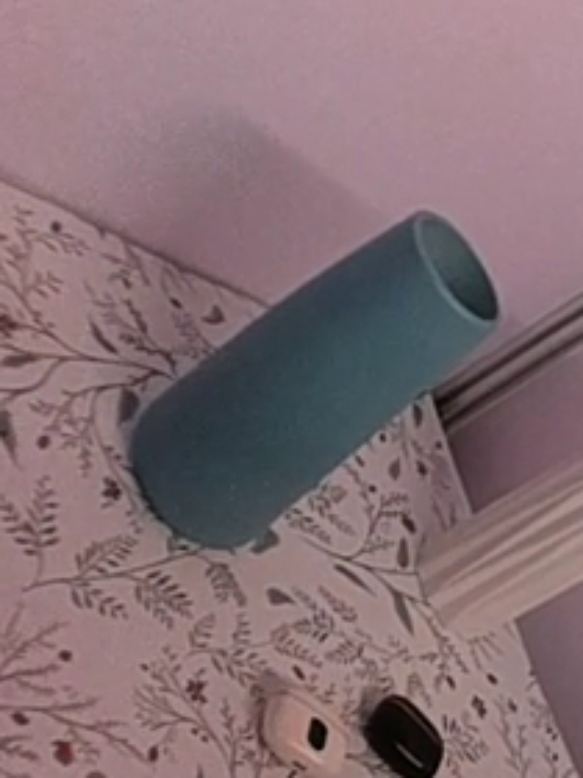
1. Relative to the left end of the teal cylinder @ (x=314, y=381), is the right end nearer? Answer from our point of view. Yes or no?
Yes.
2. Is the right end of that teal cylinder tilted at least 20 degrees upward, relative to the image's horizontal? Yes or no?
Yes.
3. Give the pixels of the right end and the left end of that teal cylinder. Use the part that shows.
(x=478, y=257) and (x=158, y=515)
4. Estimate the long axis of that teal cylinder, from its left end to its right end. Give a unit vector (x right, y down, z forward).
(0.70, -0.54, -0.48)
